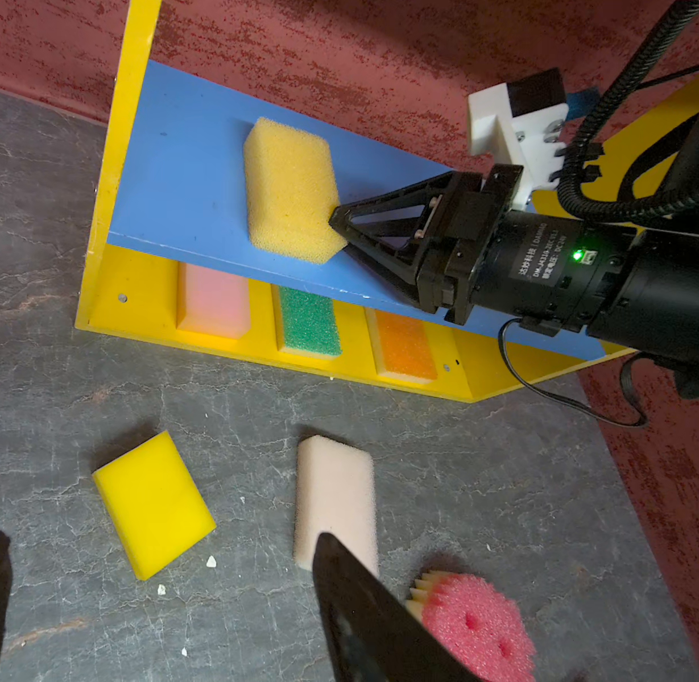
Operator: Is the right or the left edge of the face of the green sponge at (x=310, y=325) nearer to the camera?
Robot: the left edge
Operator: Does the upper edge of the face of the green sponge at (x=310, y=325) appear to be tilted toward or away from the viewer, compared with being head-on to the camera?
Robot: away from the viewer
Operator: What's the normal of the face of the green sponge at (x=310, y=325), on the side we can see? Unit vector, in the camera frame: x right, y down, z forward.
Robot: x=0.61, y=-0.40, z=-0.68
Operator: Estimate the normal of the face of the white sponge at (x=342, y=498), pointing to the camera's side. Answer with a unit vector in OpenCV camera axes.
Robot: x=0.59, y=-0.42, z=-0.68
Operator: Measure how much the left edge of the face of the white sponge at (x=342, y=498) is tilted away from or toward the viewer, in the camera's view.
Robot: toward the viewer by 37°
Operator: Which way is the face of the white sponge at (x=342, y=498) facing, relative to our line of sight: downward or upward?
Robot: upward
